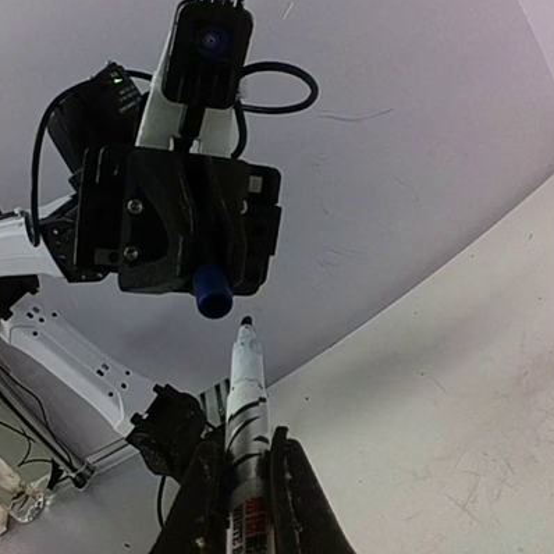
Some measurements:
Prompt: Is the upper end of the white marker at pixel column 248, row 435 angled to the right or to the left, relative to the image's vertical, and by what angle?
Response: Left by 1 deg

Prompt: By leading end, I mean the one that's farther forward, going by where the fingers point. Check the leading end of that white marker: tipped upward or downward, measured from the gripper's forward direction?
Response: Down

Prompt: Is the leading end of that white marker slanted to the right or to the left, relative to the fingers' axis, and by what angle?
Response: 0 deg

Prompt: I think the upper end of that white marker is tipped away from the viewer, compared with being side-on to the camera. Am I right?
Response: Yes

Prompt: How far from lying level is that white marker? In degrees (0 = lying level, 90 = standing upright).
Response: 1 deg

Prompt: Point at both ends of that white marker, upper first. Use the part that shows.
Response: column 246, row 318 and column 250, row 553

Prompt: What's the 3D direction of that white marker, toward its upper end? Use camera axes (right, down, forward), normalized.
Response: (-0.07, -0.42, 0.90)

